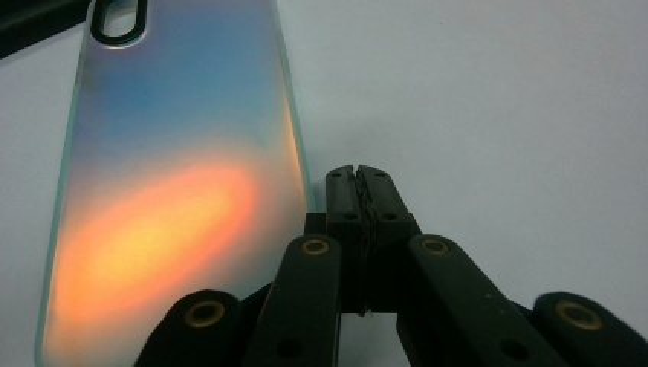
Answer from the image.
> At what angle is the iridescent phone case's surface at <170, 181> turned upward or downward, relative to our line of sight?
25° upward.
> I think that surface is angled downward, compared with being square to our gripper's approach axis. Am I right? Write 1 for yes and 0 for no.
0
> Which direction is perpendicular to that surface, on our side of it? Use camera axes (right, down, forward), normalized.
(0.10, -0.40, -0.91)
